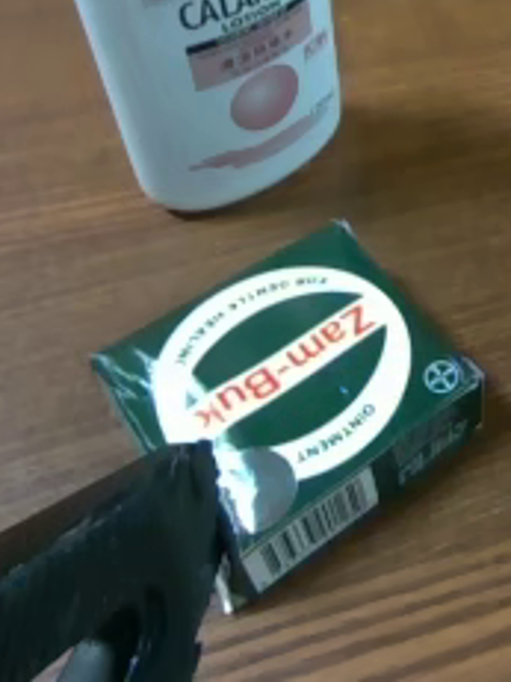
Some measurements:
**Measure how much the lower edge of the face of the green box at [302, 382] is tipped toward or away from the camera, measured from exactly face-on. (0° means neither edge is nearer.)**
30° toward the camera

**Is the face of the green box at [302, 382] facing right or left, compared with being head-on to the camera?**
Left

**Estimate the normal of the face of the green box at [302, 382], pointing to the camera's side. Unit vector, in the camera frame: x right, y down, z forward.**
x=-0.20, y=-0.53, z=-0.83

